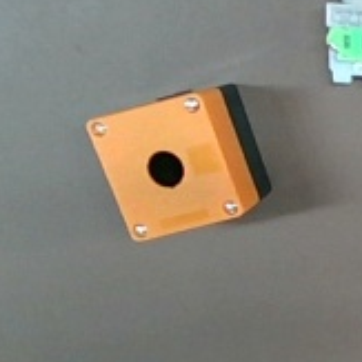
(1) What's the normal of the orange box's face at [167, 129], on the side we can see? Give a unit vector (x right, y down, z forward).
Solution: (-0.36, 0.21, -0.91)
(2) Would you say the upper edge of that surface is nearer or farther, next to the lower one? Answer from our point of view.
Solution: Nearer
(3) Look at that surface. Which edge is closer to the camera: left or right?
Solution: Right
